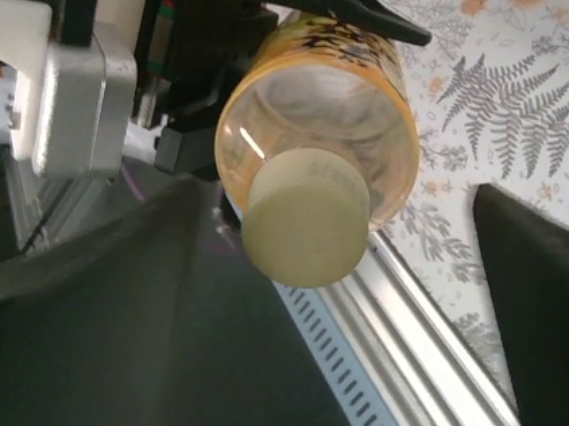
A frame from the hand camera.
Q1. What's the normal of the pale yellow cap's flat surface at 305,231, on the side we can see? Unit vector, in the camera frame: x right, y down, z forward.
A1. [-0.20, 0.42, -0.89]

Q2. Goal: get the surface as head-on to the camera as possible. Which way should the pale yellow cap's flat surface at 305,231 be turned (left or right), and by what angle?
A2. Turn it right by 10 degrees

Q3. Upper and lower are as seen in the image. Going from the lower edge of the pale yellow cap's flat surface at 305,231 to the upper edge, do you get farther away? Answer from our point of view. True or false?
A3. False

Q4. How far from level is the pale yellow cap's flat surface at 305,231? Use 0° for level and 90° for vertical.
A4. 45 degrees

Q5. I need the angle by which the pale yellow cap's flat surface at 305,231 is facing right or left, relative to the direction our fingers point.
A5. Left by 7 degrees

